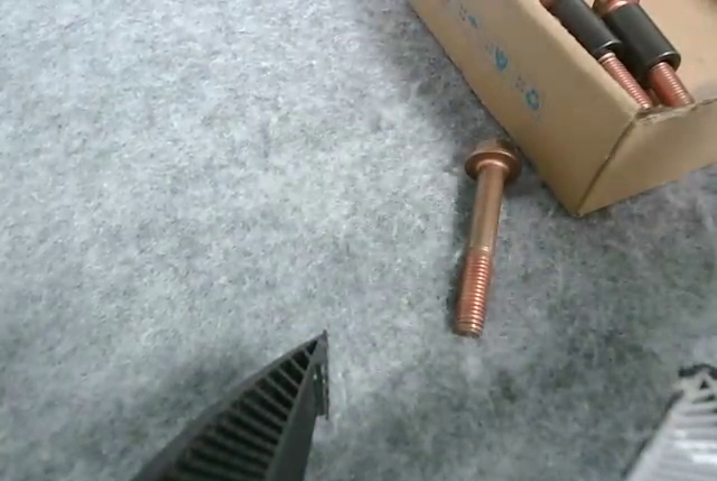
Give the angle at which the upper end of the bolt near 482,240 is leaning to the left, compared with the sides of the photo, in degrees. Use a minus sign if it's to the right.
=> -9
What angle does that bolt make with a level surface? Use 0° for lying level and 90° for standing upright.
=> 4°
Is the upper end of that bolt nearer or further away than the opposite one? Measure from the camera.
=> further away
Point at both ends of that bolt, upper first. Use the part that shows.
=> 498,140 and 466,335
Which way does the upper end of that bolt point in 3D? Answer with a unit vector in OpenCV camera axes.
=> (0.24, -0.85, 0.46)
